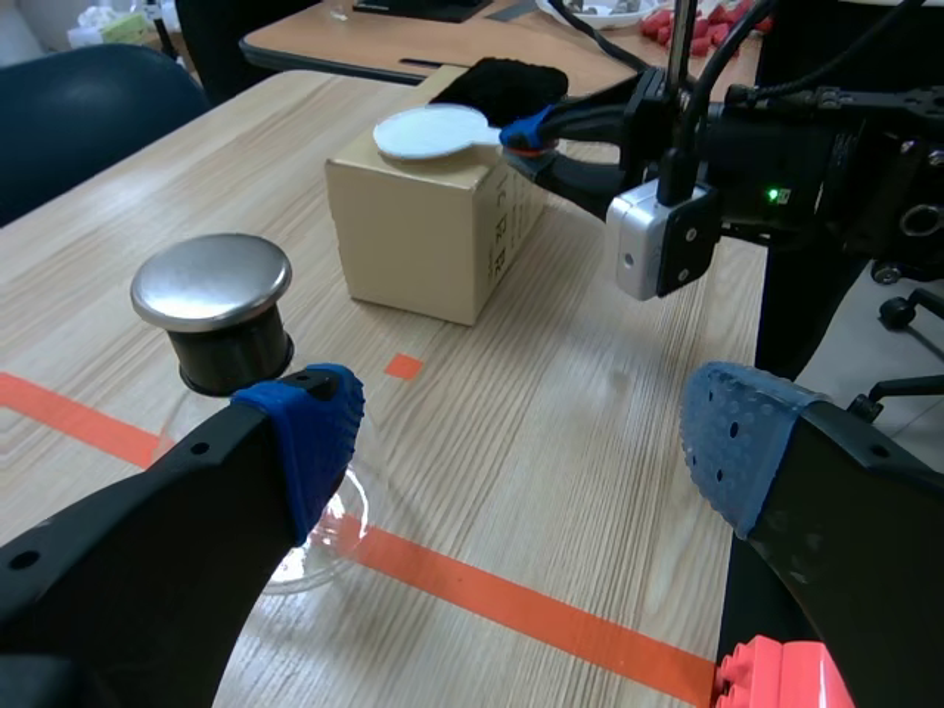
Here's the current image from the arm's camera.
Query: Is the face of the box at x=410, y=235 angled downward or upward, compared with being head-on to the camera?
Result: Downward.
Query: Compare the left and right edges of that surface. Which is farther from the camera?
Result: The left edge.
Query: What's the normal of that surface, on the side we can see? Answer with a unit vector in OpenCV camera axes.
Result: [-0.34, 0.66, -0.67]
